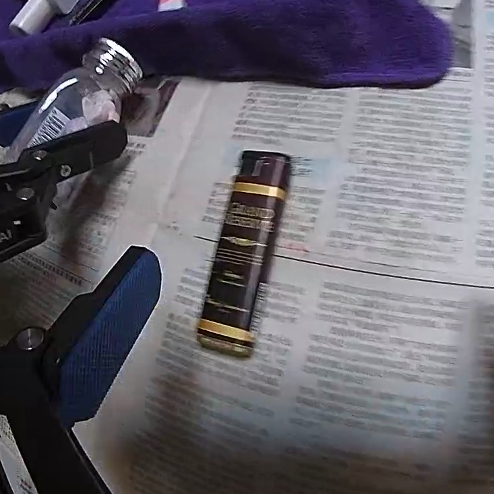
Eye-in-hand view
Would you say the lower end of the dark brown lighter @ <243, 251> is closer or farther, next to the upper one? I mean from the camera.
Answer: Closer.
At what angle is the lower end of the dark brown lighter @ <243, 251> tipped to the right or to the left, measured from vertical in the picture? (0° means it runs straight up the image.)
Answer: 13° left.
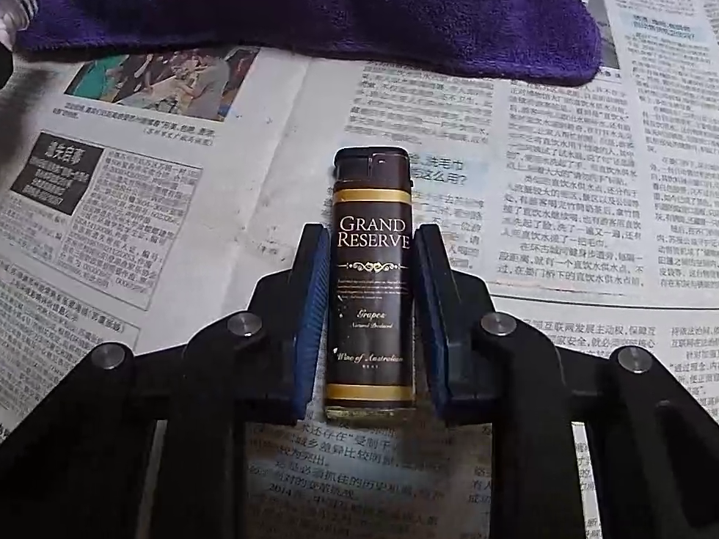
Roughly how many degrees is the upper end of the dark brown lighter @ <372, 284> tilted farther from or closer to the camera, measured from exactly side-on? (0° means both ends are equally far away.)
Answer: 12° farther.
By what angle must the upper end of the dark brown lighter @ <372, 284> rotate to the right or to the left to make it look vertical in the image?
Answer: Turn it 1° left.
